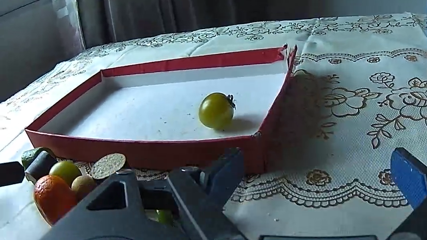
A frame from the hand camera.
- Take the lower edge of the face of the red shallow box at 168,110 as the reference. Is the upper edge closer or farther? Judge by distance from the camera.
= Farther
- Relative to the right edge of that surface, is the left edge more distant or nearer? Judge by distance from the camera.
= More distant
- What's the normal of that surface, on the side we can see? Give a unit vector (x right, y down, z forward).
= (-0.25, -0.83, -0.50)
